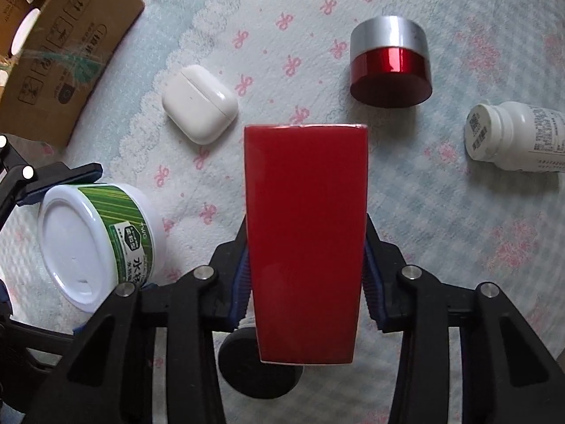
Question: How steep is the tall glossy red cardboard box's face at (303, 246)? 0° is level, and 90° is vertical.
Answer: 7°.

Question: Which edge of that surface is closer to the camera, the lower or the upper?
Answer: Upper.

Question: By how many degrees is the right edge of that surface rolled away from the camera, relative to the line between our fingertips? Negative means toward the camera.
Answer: -5

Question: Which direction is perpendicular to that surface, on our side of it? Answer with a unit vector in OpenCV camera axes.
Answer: (-0.16, 0.19, -0.97)

